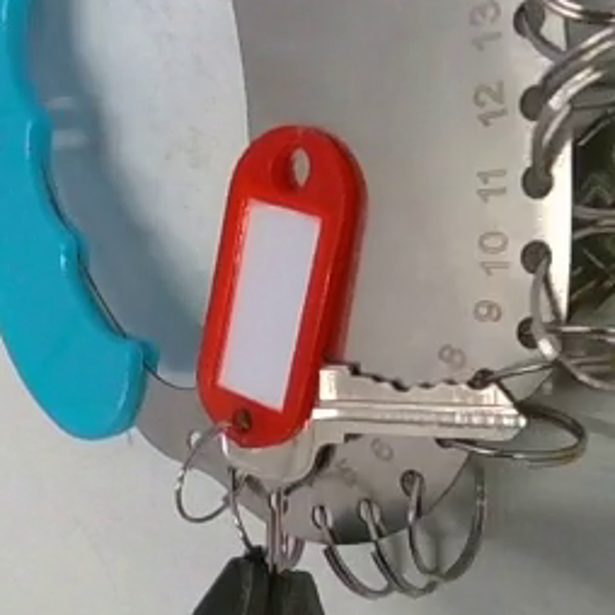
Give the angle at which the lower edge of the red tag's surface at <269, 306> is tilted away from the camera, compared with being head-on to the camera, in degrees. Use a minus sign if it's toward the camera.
2
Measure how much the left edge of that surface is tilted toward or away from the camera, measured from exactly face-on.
away by 38 deg
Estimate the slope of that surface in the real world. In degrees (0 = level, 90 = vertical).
10 deg
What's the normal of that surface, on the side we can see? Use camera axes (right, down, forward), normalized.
x=-0.59, y=0.03, z=-0.81
